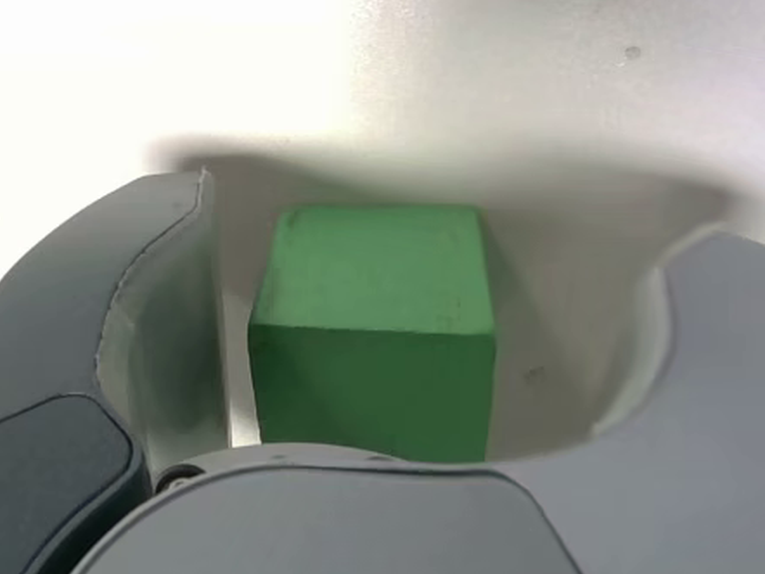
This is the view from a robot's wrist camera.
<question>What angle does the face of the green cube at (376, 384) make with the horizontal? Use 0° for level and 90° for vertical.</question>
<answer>6°</answer>
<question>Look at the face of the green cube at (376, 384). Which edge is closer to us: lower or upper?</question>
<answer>upper</answer>
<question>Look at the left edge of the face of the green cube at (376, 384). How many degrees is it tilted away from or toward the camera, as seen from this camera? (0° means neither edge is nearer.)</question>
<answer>away by 3°</answer>
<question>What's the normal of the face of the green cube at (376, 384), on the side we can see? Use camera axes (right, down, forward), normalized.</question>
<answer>(-0.02, 0.51, -0.86)</answer>
